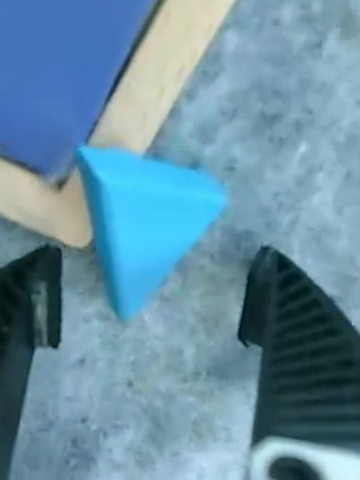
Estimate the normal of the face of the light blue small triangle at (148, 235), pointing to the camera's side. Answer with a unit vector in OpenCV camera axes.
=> x=0.43, y=0.62, z=-0.66
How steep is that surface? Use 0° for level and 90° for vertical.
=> 23°.
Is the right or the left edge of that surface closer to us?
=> Left.
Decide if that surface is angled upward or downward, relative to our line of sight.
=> Down.
